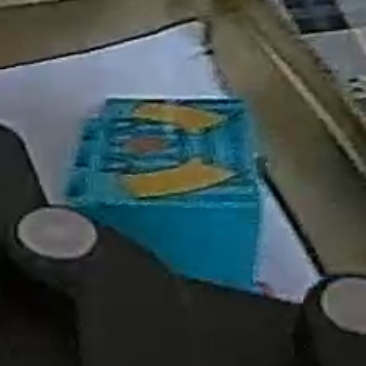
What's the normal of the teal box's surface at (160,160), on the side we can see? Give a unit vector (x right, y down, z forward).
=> x=0.05, y=-0.89, z=-0.45
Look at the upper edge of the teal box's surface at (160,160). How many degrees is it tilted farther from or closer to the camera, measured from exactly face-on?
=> Farther by 64 deg.
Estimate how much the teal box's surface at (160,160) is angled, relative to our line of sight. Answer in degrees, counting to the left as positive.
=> -5
